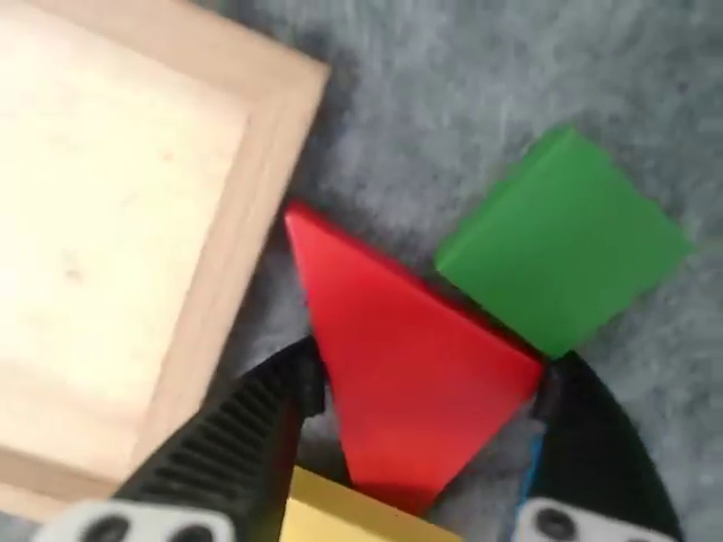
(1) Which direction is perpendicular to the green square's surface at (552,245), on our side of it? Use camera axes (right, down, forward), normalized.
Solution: (0.00, 0.43, -0.90)
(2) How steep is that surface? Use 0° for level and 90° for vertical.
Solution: 3 degrees
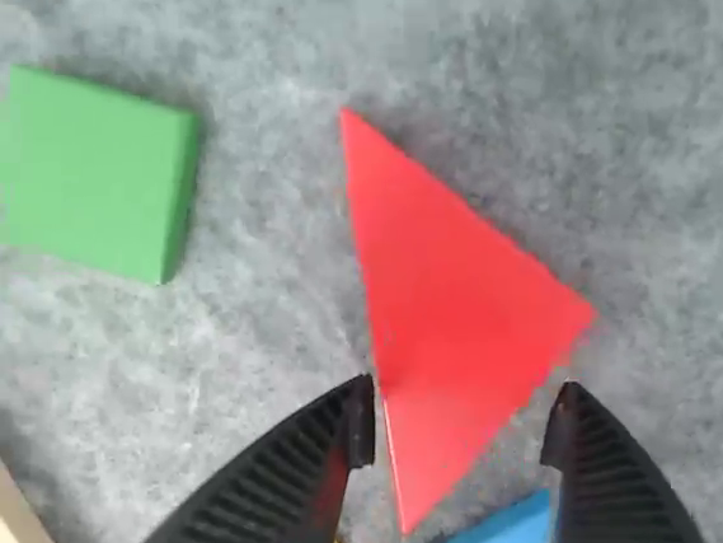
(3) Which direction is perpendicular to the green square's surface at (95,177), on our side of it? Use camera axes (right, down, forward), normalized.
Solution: (-0.08, 0.23, -0.97)
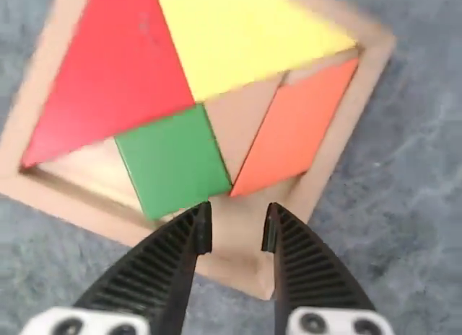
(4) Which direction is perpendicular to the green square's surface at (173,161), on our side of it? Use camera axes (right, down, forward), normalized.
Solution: (0.10, 0.12, -0.99)
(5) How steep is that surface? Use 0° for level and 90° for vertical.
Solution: 0 degrees
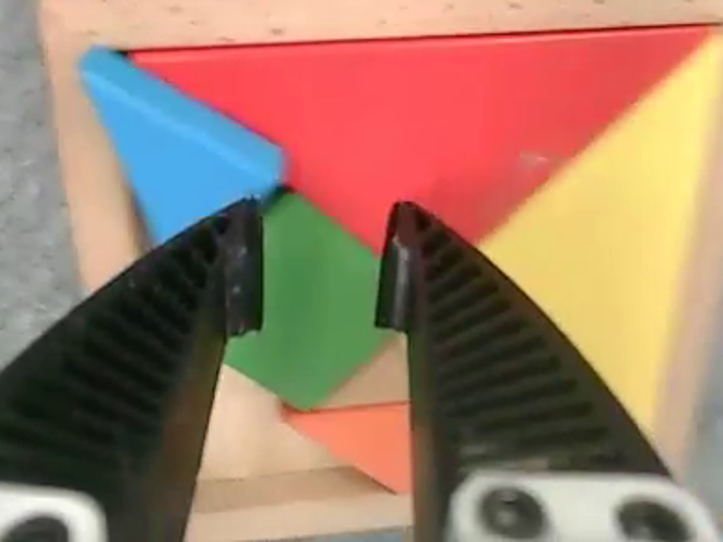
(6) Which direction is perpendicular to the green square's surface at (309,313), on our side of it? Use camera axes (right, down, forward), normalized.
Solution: (0.19, 0.60, -0.78)
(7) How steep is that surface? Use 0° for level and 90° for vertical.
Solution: 3 degrees
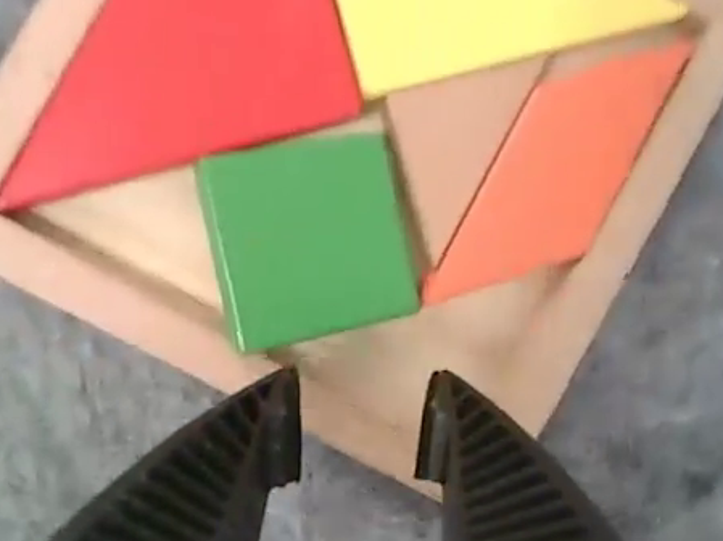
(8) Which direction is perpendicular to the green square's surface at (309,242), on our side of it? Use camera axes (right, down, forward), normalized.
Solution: (0.19, -0.01, -0.98)
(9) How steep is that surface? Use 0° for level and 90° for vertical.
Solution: 4 degrees
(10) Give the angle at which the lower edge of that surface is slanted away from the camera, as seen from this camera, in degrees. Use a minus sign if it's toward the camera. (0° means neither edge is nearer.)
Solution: -3
